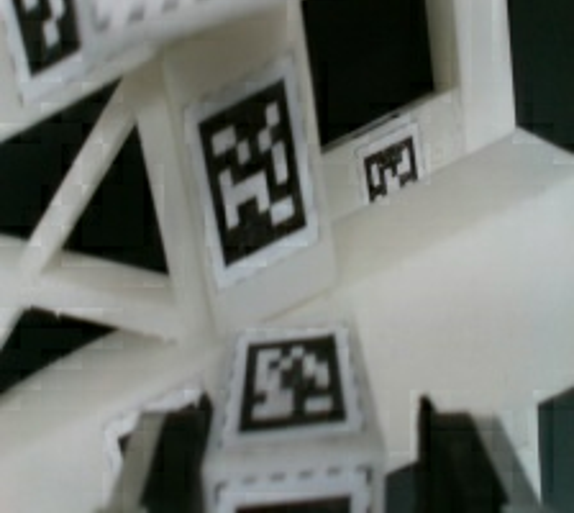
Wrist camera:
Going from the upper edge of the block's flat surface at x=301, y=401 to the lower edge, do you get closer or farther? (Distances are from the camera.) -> Closer.
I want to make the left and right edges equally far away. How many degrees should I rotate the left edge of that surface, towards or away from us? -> Turn it towards us by 4 deg.
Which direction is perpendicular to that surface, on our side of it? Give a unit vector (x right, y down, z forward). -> [-0.05, -0.95, -0.29]
